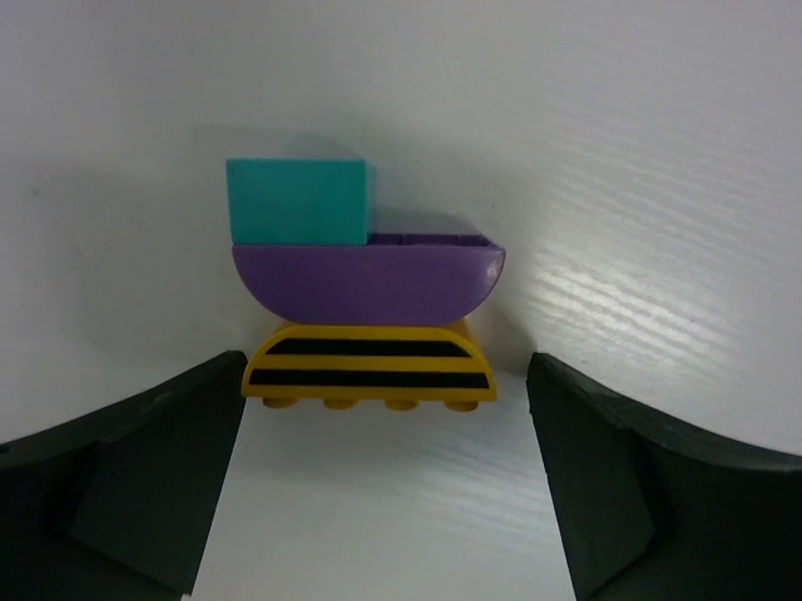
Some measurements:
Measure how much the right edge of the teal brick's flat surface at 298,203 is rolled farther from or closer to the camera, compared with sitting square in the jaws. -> 1 deg farther
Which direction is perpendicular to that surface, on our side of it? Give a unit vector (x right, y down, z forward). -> [0.00, 0.23, -0.97]
